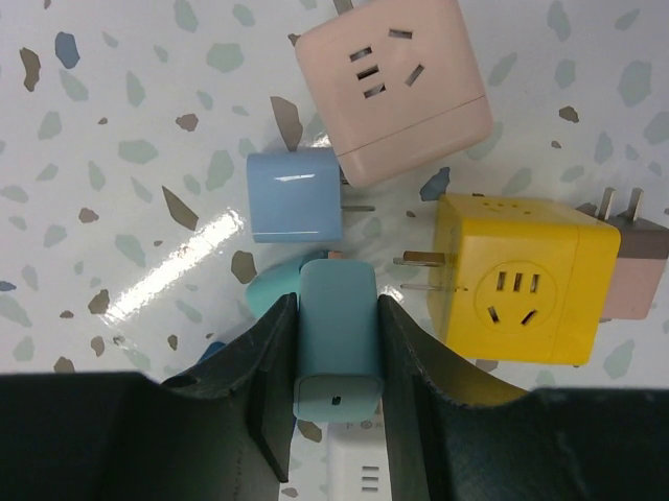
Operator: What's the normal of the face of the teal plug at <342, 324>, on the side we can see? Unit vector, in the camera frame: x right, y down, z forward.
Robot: [0.07, -0.66, -0.75]
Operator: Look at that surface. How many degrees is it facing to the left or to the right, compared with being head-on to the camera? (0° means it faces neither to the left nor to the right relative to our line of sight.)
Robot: 5° right
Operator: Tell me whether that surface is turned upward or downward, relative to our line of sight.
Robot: Up
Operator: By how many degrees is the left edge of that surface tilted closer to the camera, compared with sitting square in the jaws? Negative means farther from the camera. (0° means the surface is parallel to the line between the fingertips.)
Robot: 5
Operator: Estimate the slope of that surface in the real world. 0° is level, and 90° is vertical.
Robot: 59°
